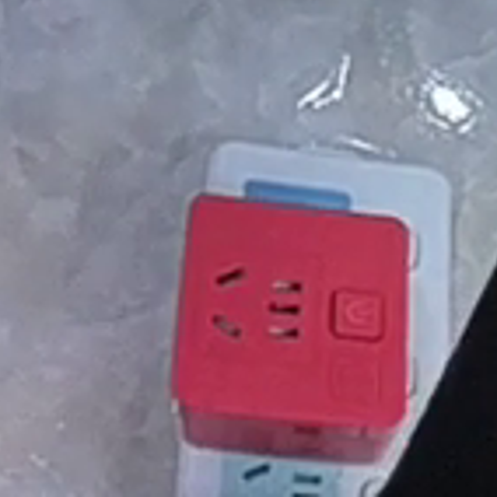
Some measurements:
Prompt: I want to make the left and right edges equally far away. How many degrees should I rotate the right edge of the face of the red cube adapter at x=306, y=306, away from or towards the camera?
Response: turn it 2° towards the camera

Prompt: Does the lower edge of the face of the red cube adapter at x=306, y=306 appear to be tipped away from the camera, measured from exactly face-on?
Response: nope

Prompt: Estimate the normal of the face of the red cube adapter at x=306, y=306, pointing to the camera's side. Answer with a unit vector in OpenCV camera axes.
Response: [0.00, -0.35, -0.94]

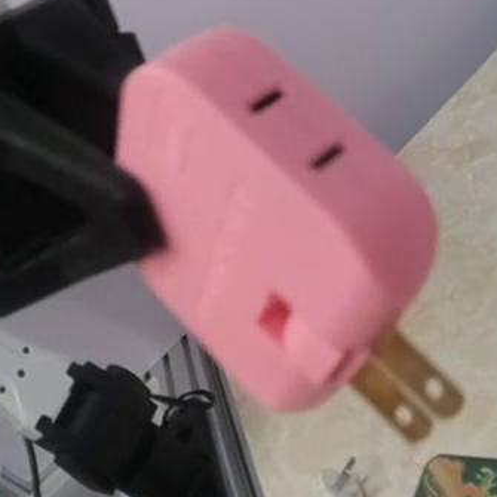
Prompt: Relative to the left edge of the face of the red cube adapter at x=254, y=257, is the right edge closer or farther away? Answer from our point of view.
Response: closer

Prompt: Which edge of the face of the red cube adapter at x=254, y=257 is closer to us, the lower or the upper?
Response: upper

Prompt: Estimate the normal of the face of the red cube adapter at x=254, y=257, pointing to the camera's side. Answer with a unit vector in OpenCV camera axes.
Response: [-0.72, 0.49, -0.48]

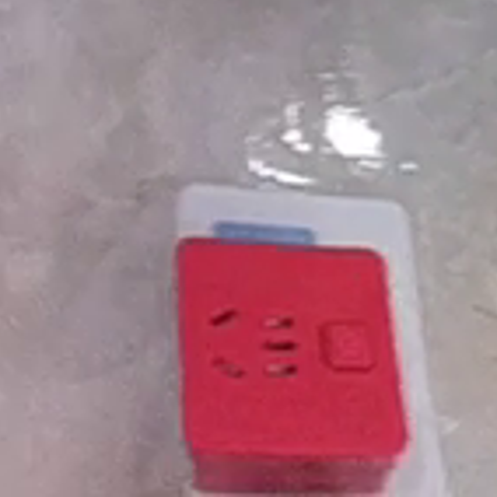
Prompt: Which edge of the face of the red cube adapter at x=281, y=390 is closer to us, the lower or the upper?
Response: lower

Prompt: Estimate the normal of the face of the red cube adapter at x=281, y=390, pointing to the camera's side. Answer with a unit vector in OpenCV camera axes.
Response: [0.06, -0.39, -0.92]

